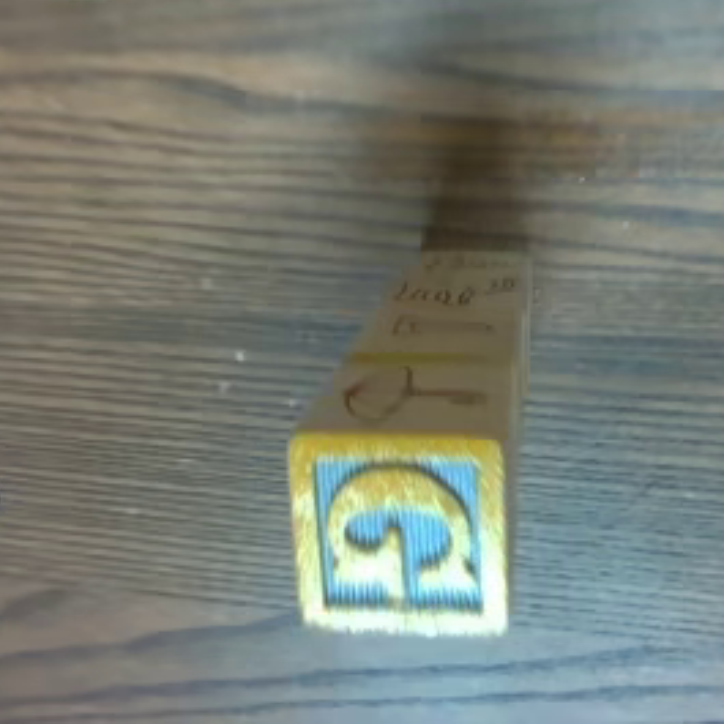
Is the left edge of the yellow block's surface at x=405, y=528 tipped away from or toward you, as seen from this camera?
Away.
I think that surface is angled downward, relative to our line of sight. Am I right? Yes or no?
Yes.
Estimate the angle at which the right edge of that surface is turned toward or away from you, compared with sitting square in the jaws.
Toward by 7°.
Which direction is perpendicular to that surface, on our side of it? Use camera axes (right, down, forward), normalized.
x=-0.19, y=0.28, z=-0.94
